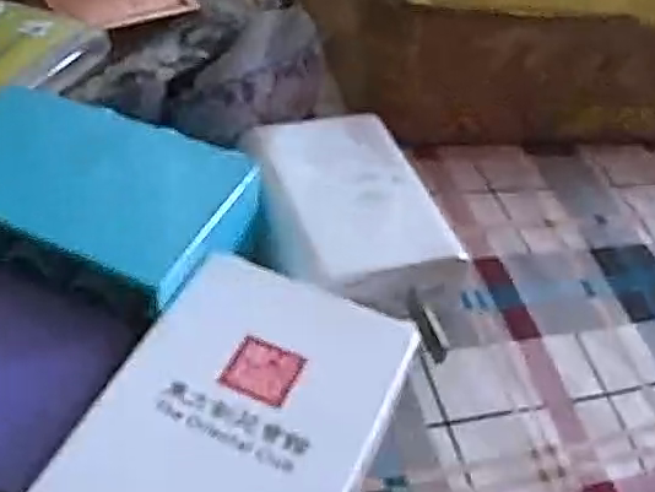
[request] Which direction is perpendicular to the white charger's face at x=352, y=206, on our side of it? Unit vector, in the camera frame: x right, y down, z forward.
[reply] [0.17, -0.69, -0.71]
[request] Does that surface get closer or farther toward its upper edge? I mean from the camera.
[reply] Farther
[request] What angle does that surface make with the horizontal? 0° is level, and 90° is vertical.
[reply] 3°
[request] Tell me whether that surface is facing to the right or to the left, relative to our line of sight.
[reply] To the right
